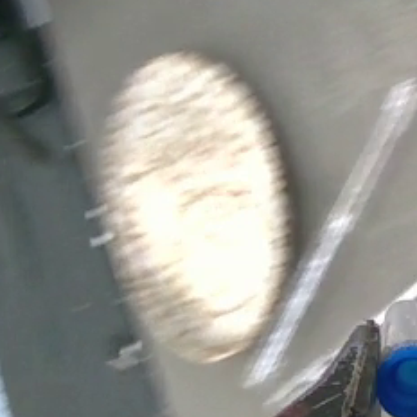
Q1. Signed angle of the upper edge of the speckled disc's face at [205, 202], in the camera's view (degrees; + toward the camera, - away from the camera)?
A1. -4

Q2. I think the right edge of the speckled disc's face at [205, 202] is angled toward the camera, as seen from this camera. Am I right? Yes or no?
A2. Yes.

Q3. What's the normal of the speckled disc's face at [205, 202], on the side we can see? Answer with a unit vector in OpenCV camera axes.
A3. [-0.60, -0.05, -0.79]

